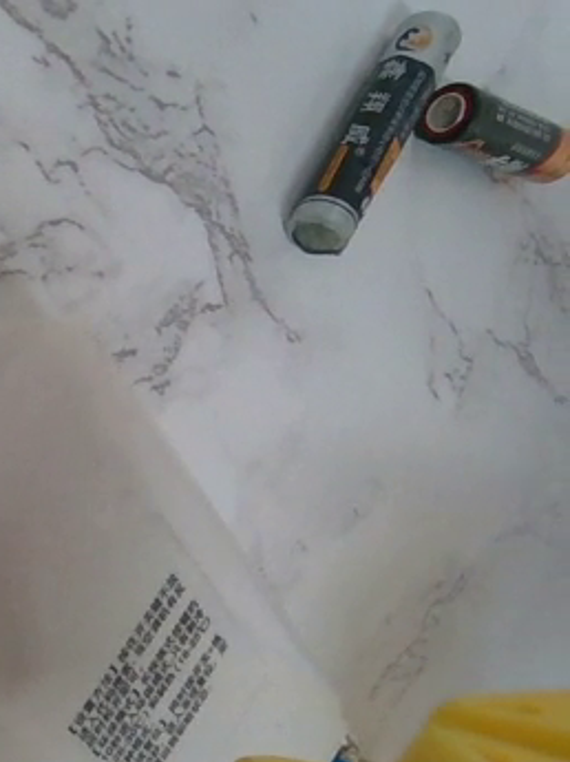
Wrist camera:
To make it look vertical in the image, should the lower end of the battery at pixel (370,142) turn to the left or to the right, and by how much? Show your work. Ends: lower (310,252); upper (440,13)
Result: turn it right by 29°
